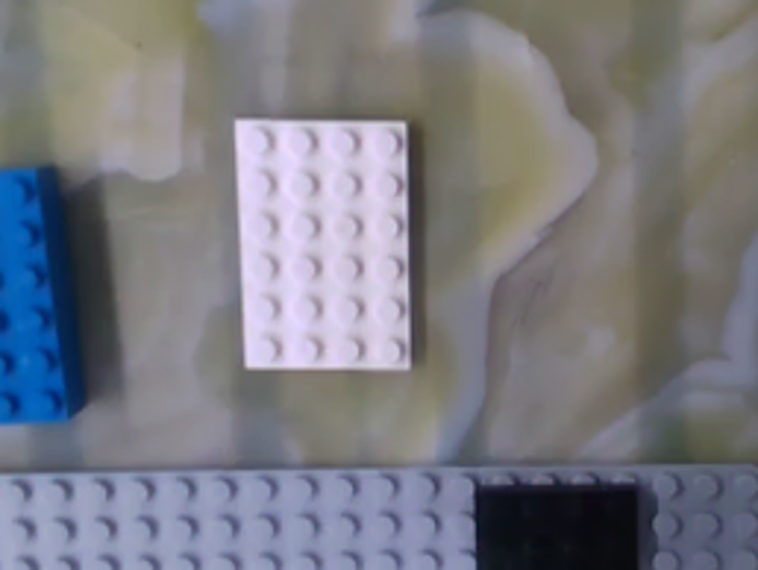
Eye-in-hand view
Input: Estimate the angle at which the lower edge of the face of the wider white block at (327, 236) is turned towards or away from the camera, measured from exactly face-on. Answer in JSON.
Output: {"direction": "away", "degrees": 7}
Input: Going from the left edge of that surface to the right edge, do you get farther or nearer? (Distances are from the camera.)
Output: Nearer
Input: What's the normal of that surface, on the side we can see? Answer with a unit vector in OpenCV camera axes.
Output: (-0.15, 0.16, -0.98)
